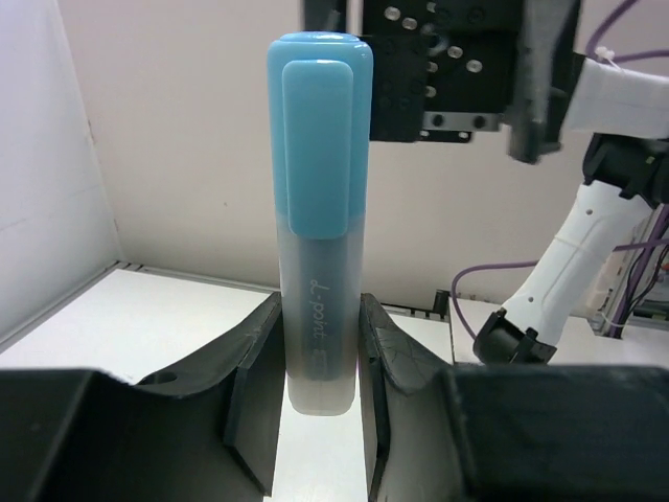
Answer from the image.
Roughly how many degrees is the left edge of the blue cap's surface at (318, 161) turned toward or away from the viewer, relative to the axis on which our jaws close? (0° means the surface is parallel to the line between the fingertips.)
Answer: 4 degrees toward.
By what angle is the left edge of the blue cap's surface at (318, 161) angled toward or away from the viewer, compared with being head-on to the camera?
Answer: 1 degree toward.
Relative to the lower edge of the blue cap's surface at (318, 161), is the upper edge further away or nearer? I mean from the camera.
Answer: Nearer.
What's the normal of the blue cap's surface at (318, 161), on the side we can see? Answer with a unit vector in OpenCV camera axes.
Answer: [0.05, 0.49, -0.87]
